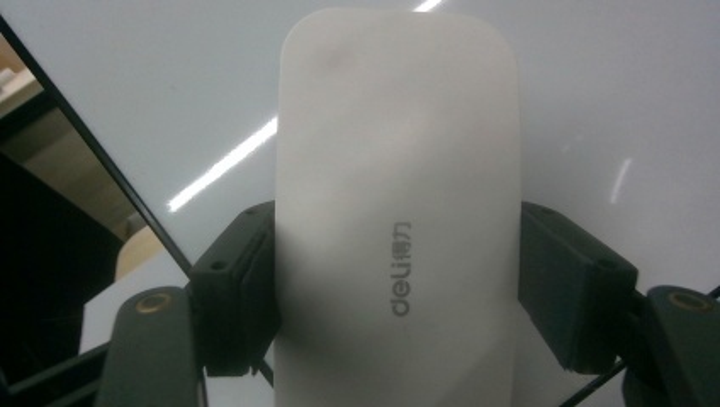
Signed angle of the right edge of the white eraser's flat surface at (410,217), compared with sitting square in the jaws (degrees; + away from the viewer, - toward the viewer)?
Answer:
2
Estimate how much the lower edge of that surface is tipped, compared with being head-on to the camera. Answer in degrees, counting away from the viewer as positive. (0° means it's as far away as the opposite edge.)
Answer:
0
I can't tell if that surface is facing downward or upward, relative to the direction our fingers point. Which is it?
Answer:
up
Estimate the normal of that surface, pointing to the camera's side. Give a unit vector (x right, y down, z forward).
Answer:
x=0.04, y=-0.04, z=-1.00
